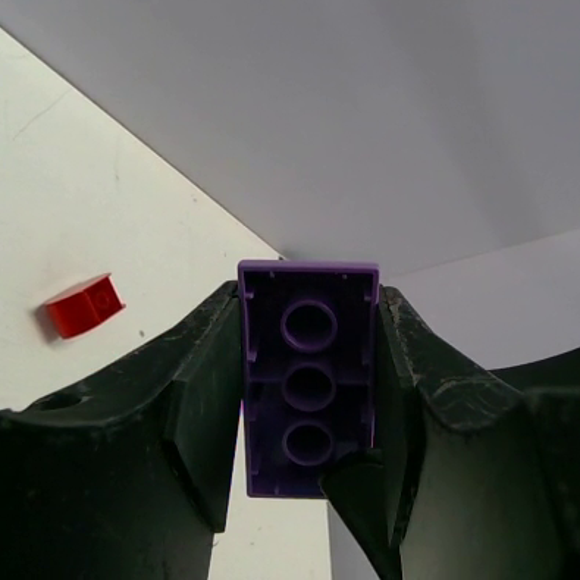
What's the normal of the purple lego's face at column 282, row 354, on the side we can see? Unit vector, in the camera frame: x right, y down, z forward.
(-0.14, 0.26, -0.95)
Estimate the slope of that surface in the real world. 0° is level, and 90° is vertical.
76 degrees
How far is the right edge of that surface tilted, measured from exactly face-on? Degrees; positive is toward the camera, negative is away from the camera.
9
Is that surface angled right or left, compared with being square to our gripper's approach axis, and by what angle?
left by 5 degrees
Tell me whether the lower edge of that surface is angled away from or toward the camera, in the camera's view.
away from the camera
